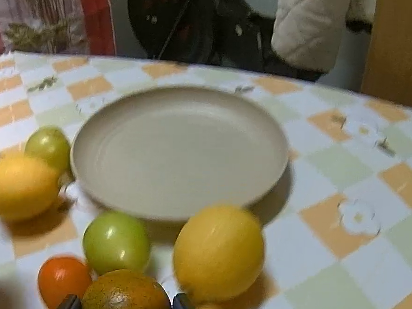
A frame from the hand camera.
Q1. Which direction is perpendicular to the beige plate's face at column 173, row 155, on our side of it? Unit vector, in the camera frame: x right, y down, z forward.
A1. [0.01, -0.75, -0.66]

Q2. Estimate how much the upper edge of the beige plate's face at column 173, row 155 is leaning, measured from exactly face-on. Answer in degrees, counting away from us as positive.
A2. 49

